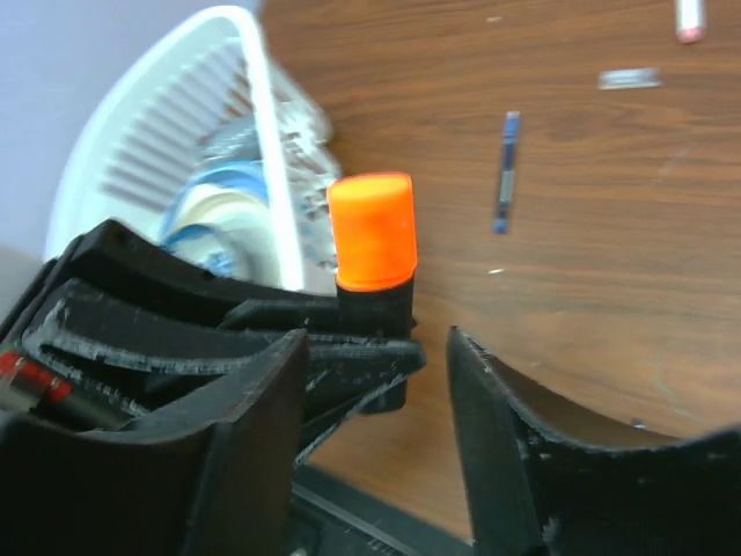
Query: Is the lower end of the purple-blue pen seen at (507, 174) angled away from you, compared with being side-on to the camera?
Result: No.
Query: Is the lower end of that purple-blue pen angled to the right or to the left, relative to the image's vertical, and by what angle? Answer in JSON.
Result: {"direction": "left", "degrees": 6}
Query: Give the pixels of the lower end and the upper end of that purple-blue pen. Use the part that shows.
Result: (500, 233) and (513, 111)
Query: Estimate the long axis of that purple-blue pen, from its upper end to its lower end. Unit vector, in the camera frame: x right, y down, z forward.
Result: x=-0.16, y=0.97, z=-0.19
